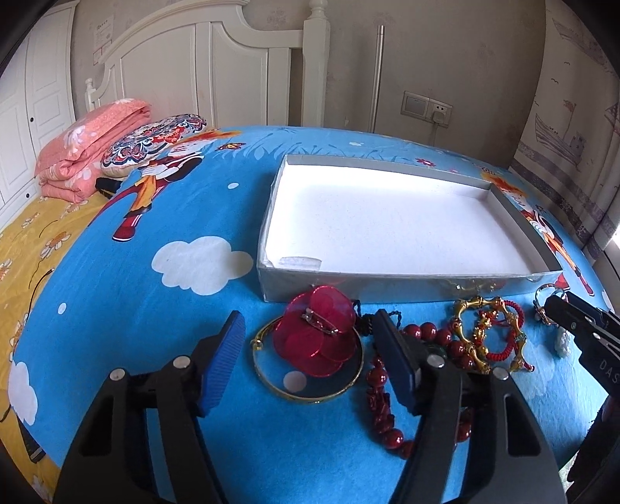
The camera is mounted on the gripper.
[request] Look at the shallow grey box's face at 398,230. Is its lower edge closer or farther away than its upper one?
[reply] Closer.
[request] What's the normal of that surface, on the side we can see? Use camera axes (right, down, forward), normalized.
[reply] [0.05, -0.68, -0.73]
